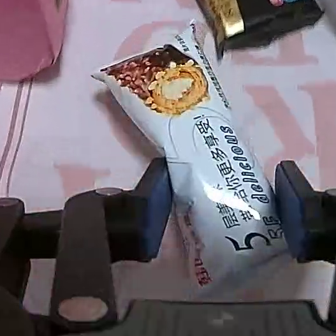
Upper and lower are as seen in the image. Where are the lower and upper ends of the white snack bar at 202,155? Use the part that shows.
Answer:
254,267 and 152,40
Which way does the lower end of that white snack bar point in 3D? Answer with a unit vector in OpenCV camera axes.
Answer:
[0.37, 0.89, -0.27]
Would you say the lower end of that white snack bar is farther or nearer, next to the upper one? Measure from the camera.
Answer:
Nearer
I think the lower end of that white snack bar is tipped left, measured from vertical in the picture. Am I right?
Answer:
No
